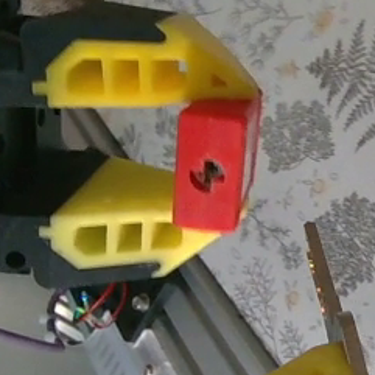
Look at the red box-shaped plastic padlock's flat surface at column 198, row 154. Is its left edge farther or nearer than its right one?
Farther.
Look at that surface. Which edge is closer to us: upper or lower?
The upper edge.
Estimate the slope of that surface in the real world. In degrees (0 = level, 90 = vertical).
51°.
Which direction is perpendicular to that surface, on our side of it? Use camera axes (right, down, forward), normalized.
(-0.22, 0.36, -0.91)
